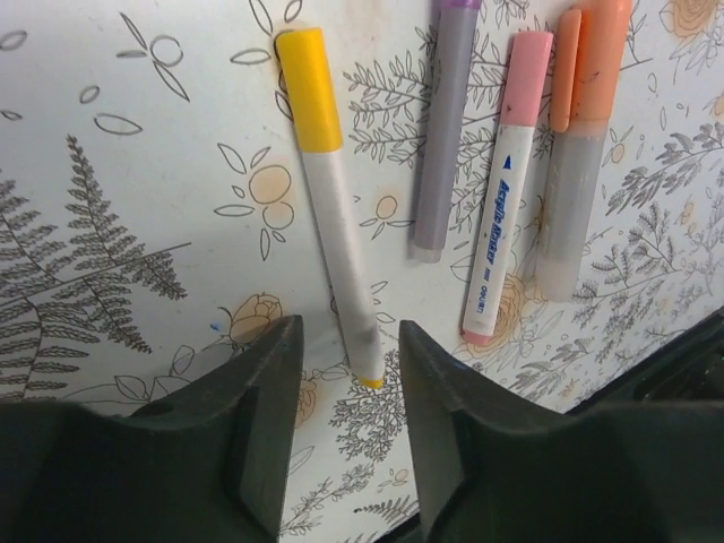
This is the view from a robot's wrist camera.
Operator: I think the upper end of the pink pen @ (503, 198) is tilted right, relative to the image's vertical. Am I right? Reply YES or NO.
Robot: YES
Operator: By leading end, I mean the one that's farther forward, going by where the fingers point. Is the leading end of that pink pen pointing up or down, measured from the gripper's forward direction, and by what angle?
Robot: 63 deg up
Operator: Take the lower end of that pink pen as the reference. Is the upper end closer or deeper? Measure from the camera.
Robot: closer
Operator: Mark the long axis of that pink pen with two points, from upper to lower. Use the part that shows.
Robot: (536, 31) and (474, 344)
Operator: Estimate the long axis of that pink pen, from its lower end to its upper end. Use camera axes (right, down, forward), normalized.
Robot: (0.07, -0.92, -0.38)
